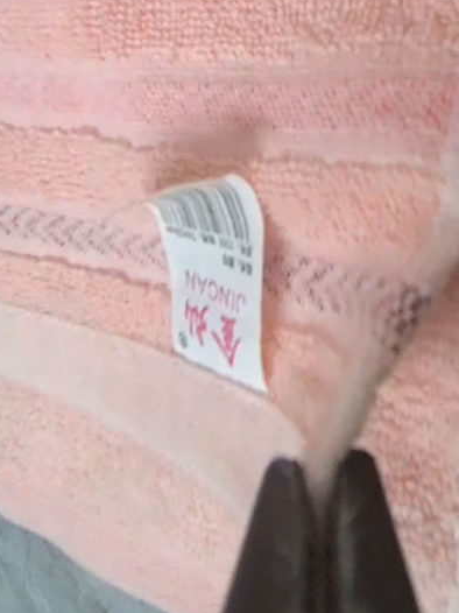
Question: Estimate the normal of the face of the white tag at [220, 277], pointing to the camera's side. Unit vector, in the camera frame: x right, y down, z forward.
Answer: (-0.52, 0.46, -0.72)

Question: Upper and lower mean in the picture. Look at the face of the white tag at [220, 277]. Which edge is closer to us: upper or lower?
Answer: upper

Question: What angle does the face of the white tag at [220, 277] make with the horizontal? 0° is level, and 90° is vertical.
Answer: 6°

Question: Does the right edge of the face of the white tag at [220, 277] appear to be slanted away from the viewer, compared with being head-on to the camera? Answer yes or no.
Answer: no

